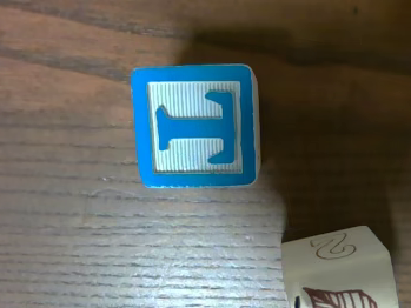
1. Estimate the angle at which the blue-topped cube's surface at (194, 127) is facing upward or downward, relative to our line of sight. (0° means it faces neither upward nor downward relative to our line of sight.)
Down by 2°
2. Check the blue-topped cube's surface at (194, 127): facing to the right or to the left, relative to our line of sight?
Left
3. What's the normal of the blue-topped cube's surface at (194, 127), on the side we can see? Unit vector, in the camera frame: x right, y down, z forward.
(-0.17, 0.10, -0.98)
